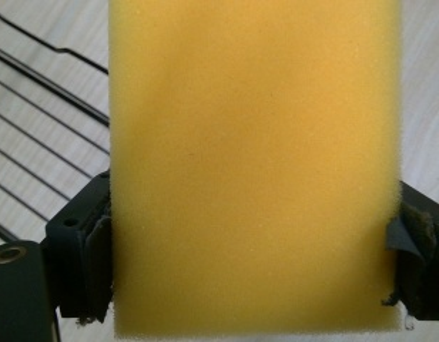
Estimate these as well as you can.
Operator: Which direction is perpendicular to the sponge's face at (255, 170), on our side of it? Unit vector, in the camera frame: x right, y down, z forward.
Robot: [0.02, 0.06, -1.00]
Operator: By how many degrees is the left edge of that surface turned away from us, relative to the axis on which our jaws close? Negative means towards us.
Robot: -1
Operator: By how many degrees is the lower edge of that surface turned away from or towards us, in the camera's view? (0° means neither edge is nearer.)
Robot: away by 3 deg
